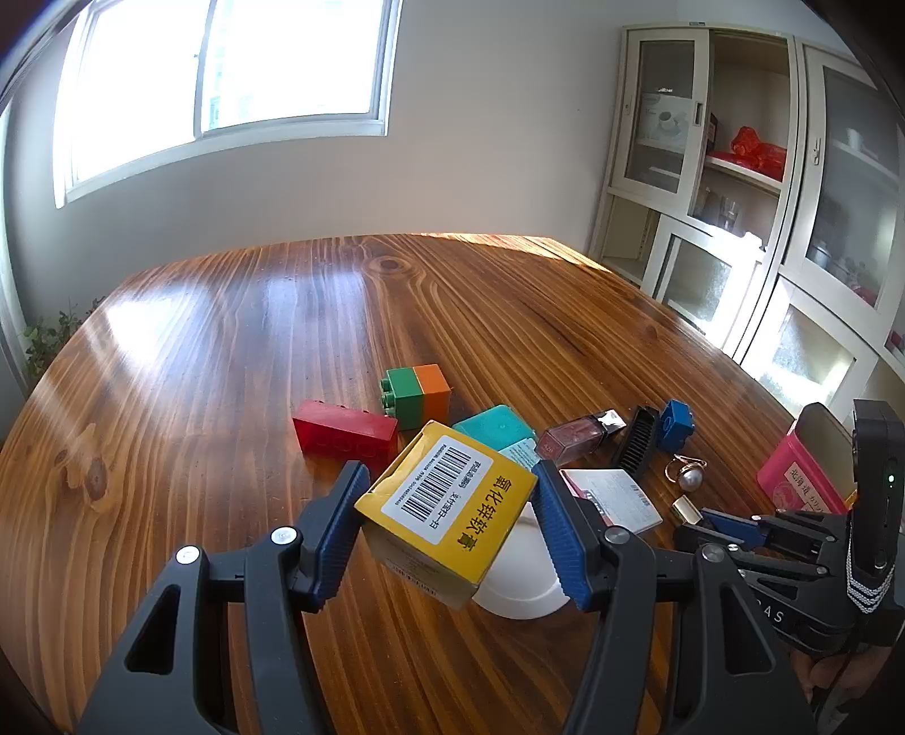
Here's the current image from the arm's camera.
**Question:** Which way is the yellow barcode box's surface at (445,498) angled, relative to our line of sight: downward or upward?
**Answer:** upward

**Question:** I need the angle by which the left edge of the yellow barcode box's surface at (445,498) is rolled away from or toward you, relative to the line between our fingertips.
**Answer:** 6 deg toward me

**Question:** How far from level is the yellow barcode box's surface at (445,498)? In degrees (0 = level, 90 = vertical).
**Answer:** 7 deg

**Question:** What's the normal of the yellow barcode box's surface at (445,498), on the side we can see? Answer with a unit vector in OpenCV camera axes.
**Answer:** (0.13, -0.73, -0.67)

